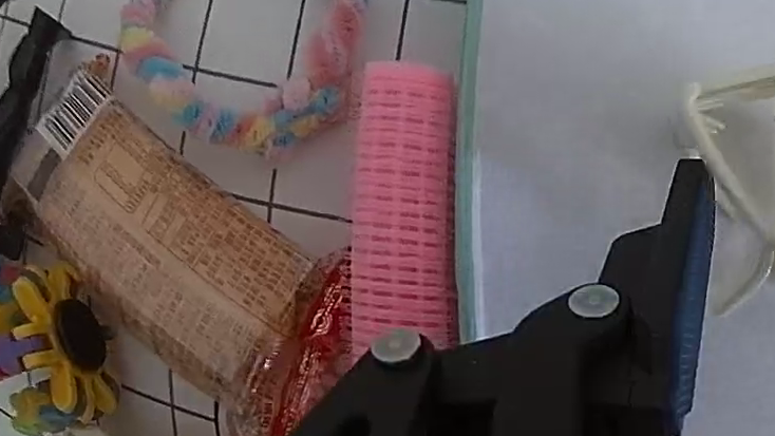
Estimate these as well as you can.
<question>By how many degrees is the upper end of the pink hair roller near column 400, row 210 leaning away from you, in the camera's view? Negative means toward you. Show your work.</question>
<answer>Ends: upper column 405, row 62; lower column 408, row 358
Axis, lower to upper (right, down, forward): (0.03, -1.00, 0.07)
Result: 5</answer>
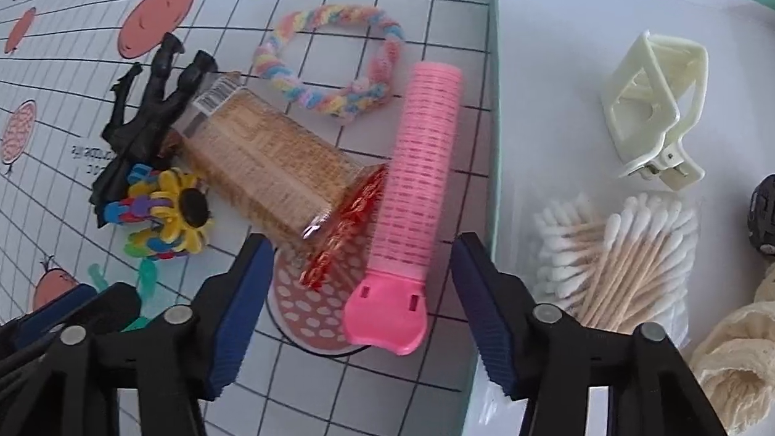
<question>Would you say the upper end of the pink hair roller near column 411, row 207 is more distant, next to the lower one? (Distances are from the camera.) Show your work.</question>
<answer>Ends: upper column 438, row 63; lower column 378, row 350
Axis, lower to upper (right, down, forward): (0.22, -0.97, 0.14)
Result: Yes.</answer>
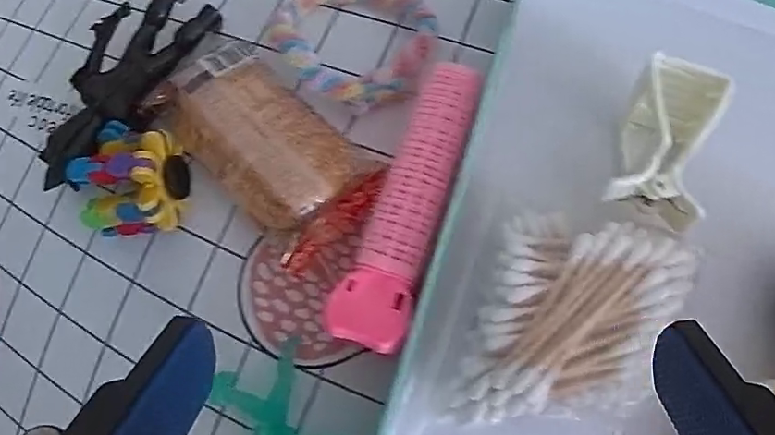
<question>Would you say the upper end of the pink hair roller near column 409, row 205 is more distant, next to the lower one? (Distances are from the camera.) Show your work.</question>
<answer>Ends: upper column 459, row 63; lower column 359, row 347
Axis, lower to upper (right, down, forward): (0.33, -0.91, 0.27)
Result: Yes.</answer>
